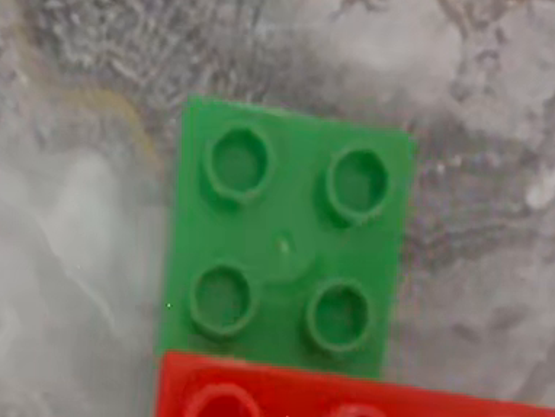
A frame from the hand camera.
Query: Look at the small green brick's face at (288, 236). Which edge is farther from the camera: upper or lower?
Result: The upper edge
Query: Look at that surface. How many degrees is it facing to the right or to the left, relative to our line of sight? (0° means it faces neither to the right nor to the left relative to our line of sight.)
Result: 11 degrees to the right
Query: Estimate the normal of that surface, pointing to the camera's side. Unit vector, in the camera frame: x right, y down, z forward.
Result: (0.18, -0.19, -0.97)
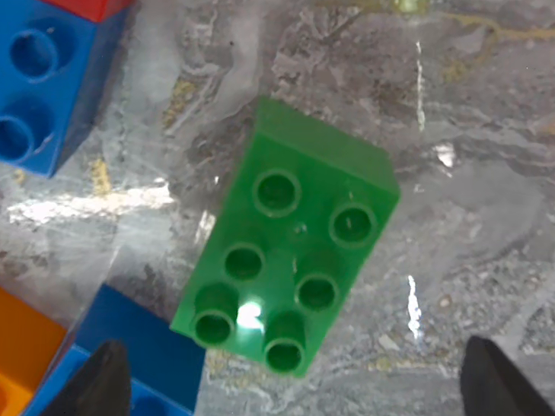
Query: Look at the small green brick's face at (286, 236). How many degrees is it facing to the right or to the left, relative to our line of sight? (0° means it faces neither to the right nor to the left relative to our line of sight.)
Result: 1 degree to the right
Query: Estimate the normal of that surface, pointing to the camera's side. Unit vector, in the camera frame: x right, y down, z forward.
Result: (0.00, 0.52, -0.85)
